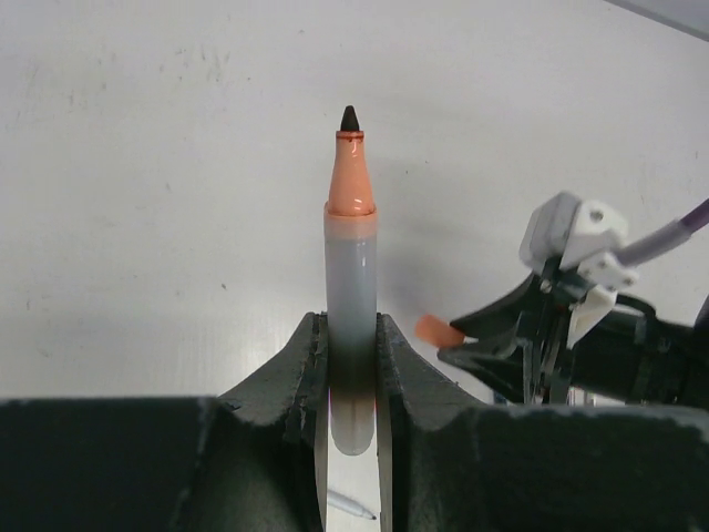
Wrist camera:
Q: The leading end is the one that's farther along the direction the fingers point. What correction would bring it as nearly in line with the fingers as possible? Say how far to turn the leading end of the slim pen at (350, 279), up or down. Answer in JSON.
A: {"turn": "down", "degrees": 56}
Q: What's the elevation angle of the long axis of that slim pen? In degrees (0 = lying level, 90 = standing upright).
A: 24°.
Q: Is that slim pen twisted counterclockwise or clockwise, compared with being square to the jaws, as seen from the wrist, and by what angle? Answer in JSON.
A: {"direction": "none", "degrees": 0}
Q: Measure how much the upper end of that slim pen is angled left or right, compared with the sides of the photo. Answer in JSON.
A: {"direction": "none", "degrees": 0}
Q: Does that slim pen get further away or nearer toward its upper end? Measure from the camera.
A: Nearer.
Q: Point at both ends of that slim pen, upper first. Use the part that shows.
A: (349, 106) and (351, 455)
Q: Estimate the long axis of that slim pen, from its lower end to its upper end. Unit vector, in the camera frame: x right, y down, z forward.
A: x=0.00, y=-0.96, z=-0.27
